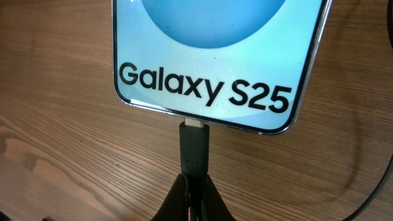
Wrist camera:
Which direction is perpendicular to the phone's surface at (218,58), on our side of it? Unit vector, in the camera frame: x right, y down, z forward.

x=-0.26, y=0.23, z=-0.94

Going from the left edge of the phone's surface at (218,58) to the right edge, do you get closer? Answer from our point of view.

Yes

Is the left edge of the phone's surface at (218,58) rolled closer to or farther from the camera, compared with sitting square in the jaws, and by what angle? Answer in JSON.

{"direction": "farther", "degrees": 15}

